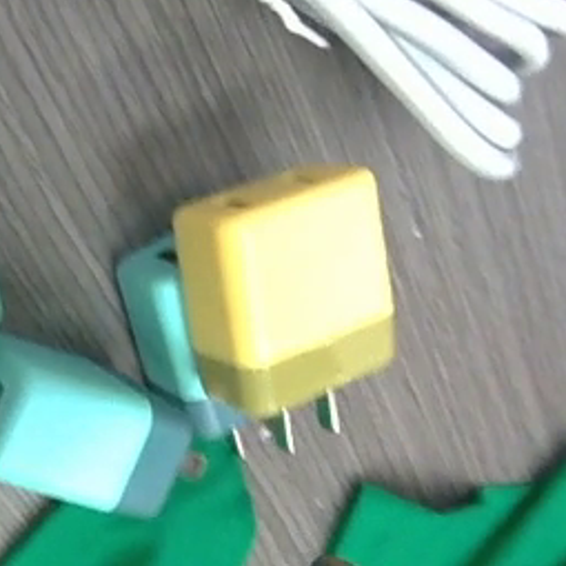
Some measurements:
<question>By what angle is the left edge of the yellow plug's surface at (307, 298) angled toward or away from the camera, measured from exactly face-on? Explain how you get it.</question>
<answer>Normal (right, down, forward): x=0.57, y=0.14, z=-0.81
Result: Toward the camera by 36 degrees</answer>
